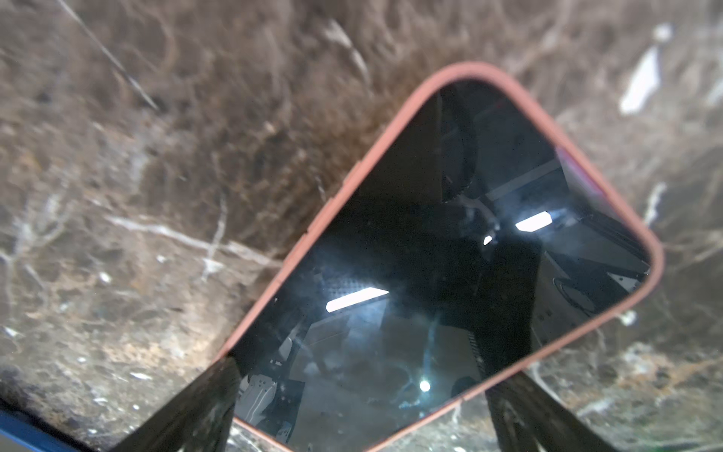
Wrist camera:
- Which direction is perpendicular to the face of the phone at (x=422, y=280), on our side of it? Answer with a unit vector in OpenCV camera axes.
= x=-0.10, y=0.43, z=-0.90
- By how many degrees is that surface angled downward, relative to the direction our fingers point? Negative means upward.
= -2
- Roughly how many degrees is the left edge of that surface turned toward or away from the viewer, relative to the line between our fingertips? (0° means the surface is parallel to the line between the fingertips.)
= away by 6 deg
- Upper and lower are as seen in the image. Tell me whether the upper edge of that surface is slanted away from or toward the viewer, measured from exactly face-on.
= toward
